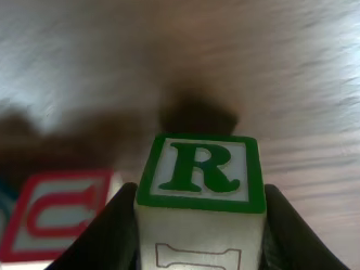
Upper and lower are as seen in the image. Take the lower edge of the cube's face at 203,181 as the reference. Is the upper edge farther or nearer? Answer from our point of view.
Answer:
Farther.
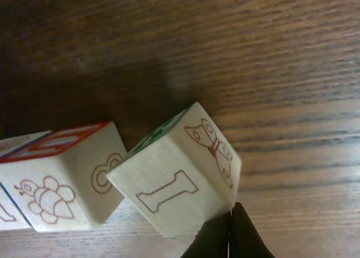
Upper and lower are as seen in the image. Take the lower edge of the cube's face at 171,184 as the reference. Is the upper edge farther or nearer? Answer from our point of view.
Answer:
Nearer.
